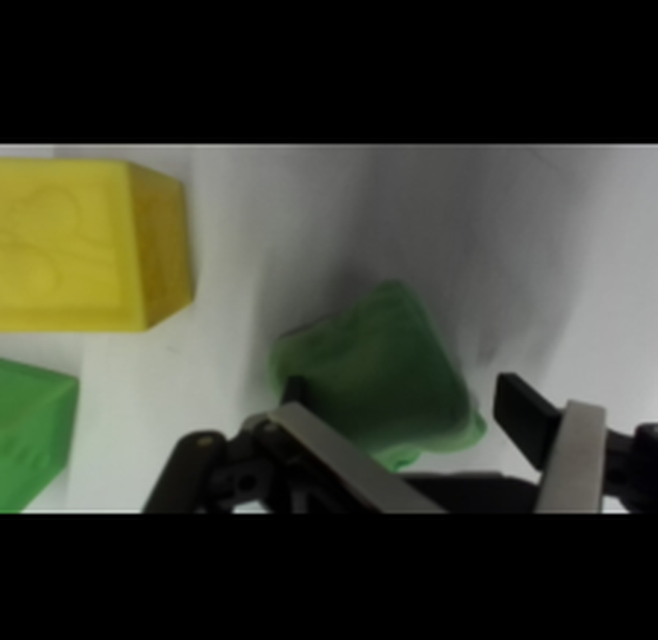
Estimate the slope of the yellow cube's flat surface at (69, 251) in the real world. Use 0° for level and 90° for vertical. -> 1°
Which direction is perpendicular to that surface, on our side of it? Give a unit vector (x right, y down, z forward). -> [0.04, 0.21, -0.98]
